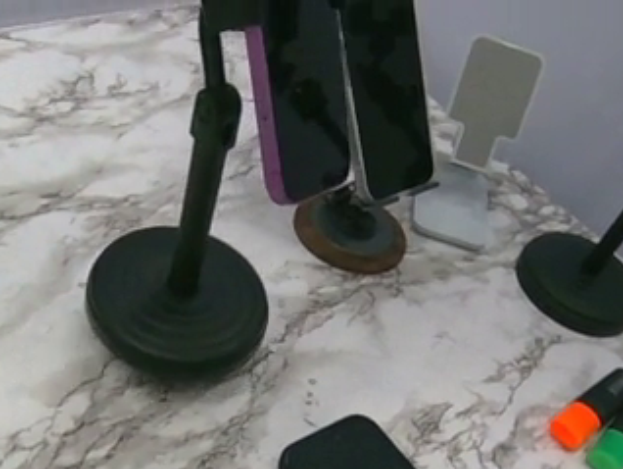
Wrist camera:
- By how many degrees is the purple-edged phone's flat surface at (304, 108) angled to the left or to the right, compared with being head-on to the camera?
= to the right by 34°
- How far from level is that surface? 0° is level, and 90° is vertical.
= 53°
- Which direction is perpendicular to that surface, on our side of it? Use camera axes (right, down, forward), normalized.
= [0.56, 0.06, -0.82]
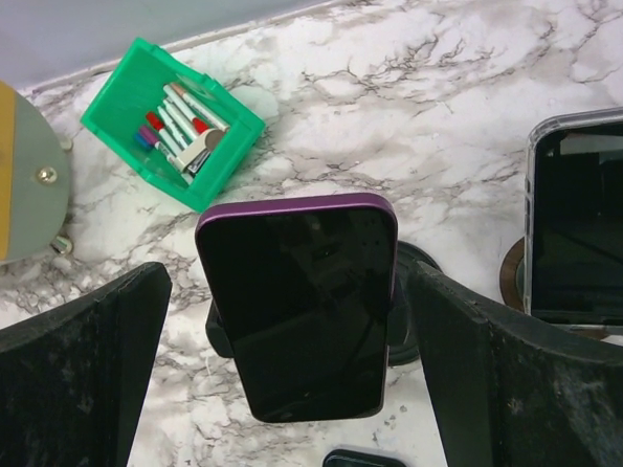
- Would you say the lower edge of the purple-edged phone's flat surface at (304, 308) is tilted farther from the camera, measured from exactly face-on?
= yes
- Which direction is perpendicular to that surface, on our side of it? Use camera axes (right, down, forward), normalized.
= [0.05, 0.64, -0.77]
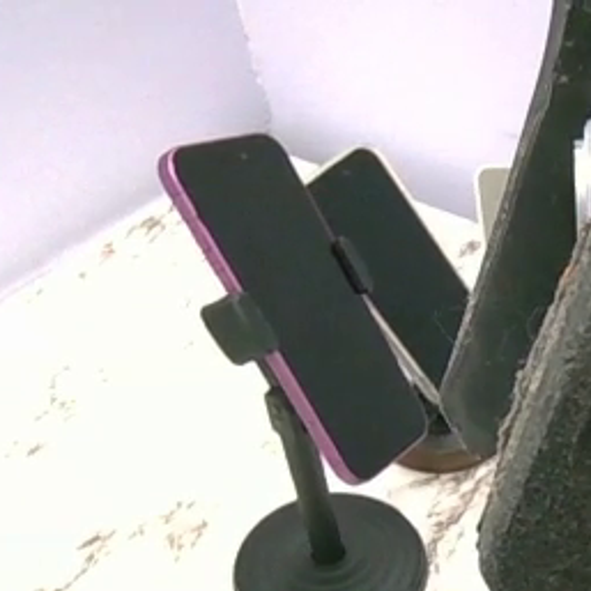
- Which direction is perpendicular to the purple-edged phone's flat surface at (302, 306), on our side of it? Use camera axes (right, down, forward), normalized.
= [0.70, -0.35, -0.63]
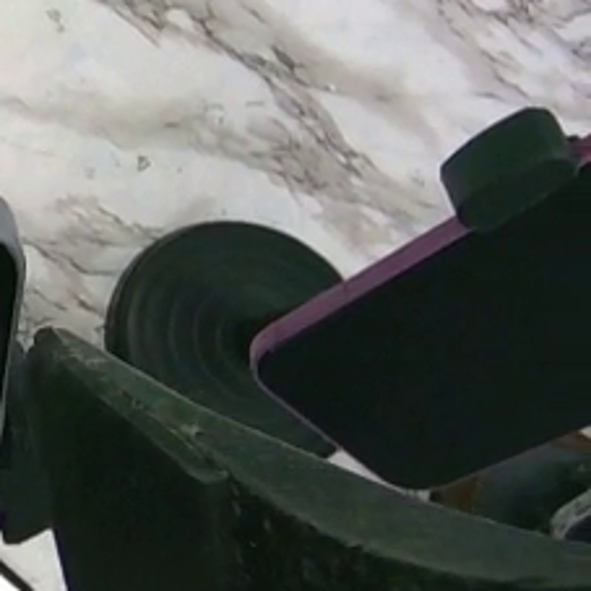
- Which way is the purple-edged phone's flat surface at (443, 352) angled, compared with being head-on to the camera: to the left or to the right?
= to the right
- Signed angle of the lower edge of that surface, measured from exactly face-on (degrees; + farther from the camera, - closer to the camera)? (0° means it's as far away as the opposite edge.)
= 43
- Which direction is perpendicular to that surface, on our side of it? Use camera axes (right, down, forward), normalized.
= [0.13, 0.63, -0.77]
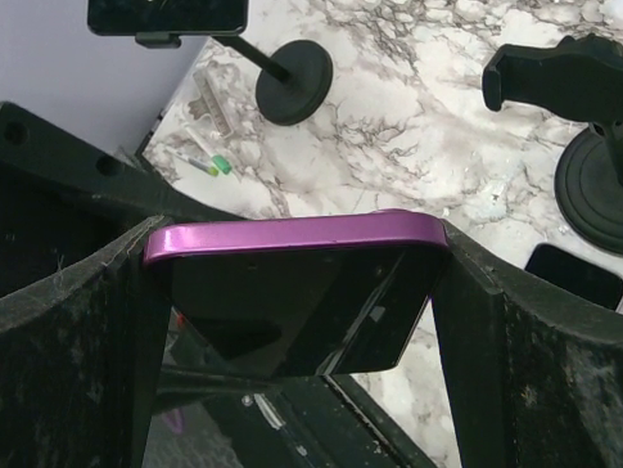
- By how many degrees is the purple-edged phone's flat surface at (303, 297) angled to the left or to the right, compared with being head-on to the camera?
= to the right by 6°
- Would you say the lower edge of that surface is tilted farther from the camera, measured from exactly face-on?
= yes
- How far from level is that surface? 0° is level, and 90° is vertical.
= 79°
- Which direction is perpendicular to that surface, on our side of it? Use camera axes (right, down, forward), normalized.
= [0.05, 0.86, -0.51]
